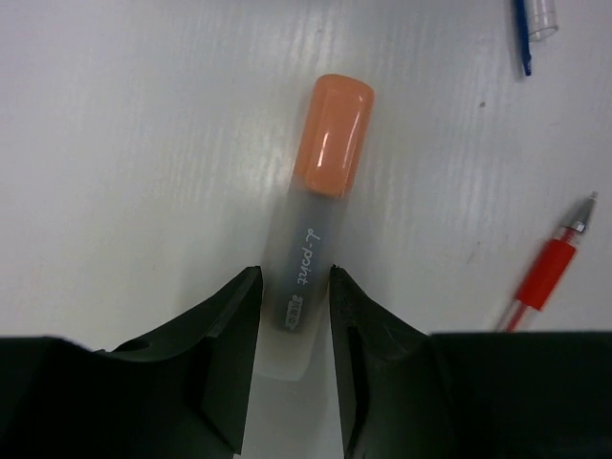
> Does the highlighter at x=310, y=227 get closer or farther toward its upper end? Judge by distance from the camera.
Closer
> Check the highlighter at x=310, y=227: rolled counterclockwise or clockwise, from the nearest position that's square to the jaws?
Clockwise
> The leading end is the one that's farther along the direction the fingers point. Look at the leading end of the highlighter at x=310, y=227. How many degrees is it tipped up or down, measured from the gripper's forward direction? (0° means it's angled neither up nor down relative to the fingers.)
49° up
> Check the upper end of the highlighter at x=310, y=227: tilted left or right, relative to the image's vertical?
Right
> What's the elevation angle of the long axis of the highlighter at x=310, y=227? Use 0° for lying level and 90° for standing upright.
7°
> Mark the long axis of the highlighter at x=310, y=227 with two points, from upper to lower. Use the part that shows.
x=344, y=76 and x=276, y=377
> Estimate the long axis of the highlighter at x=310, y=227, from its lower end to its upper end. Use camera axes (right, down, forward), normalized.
[0.22, -0.96, -0.16]
